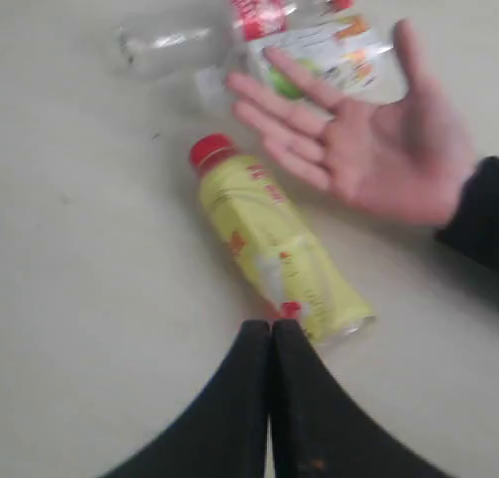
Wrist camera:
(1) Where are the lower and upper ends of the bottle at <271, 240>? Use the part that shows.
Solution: <345, 341> and <198, 141>
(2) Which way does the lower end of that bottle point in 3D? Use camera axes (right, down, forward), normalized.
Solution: [0.52, 0.73, -0.44]
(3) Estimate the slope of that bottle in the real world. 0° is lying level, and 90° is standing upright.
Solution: 3°
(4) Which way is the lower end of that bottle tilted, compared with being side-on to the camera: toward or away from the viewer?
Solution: Toward the viewer
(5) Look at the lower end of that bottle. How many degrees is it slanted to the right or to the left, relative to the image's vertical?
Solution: 36° to the right
